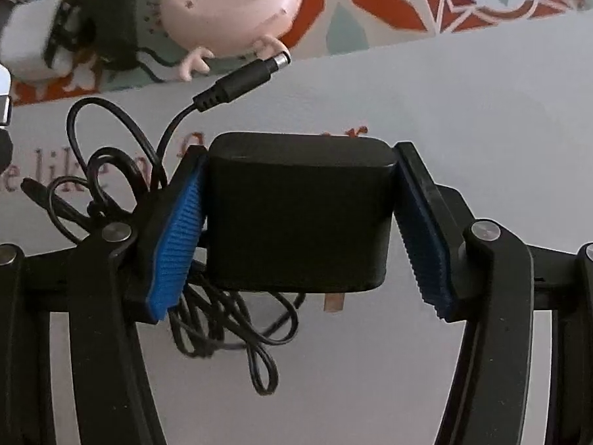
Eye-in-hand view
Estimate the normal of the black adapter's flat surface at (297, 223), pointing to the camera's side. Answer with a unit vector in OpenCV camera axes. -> (0.00, 0.31, -0.95)
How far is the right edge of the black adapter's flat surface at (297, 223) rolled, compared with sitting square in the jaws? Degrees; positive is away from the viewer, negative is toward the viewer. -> 0
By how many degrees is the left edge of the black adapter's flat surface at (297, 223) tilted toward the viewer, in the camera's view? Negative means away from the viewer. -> 0
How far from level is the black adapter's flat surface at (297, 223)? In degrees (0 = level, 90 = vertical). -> 24 deg.
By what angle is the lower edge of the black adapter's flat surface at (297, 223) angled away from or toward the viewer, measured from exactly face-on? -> 18 deg away from the viewer.
